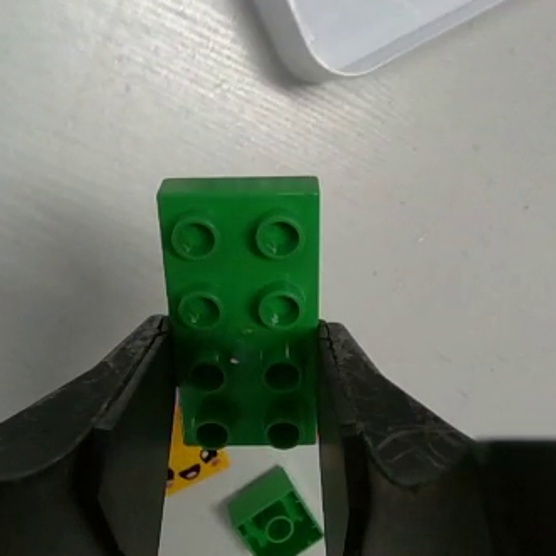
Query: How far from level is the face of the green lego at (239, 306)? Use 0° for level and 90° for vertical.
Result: 19 degrees
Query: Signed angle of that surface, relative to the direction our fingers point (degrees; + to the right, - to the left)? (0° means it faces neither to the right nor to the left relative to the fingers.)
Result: 1
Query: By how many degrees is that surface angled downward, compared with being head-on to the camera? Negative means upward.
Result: 29
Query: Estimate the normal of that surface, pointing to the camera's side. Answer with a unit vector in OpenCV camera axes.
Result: x=0.01, y=0.45, z=-0.89
